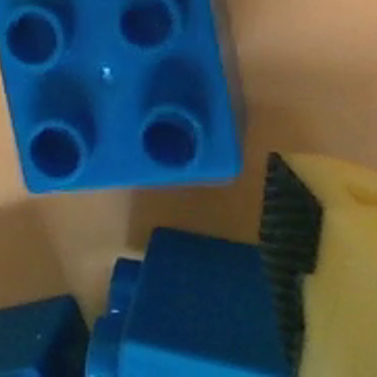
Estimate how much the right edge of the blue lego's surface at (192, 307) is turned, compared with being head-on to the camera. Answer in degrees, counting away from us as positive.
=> 4
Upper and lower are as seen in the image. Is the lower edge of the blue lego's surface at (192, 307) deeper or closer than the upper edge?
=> closer
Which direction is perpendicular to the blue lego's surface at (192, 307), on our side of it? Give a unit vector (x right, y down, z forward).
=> [0.03, -0.91, -0.41]
